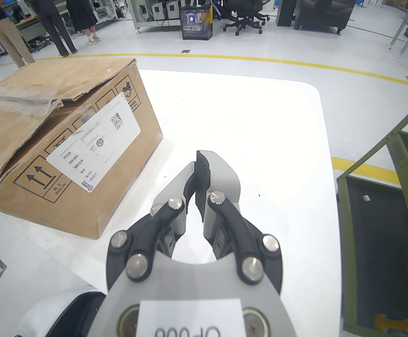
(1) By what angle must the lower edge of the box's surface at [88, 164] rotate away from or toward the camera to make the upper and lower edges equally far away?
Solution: turn it 17 degrees toward the camera
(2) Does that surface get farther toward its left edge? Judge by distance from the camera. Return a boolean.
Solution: false
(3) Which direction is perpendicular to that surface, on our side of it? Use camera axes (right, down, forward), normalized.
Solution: (0.94, 0.24, -0.24)
